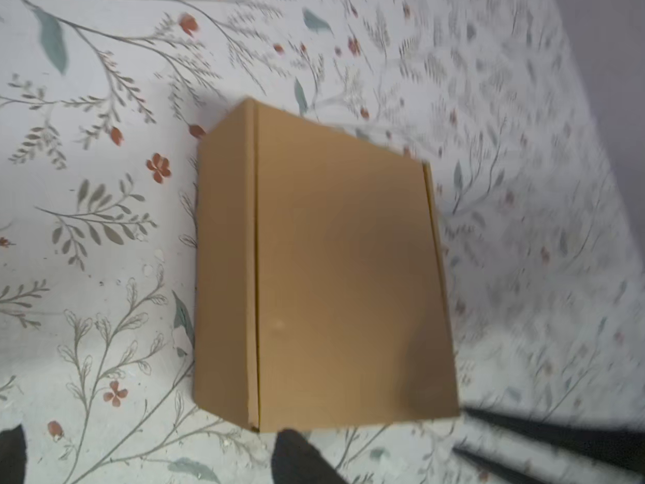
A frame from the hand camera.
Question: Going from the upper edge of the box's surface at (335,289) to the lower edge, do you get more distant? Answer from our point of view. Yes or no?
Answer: no

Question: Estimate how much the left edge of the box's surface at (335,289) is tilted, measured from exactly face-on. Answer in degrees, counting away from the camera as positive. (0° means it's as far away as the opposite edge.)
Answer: -48

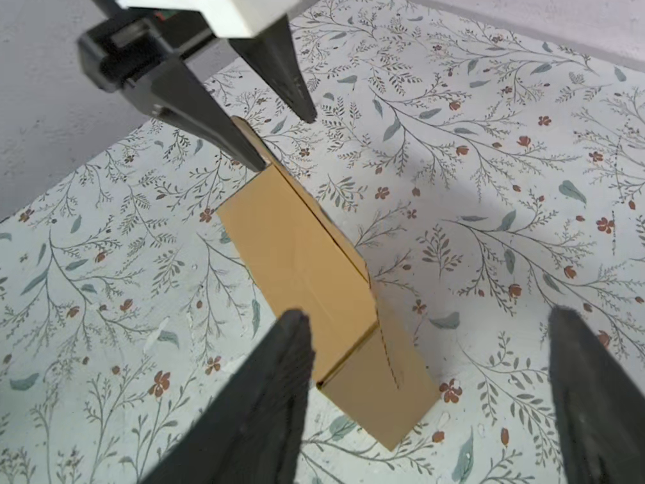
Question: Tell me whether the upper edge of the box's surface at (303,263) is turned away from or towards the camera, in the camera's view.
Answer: away from the camera

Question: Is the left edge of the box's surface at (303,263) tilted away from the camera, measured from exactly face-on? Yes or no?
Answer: yes

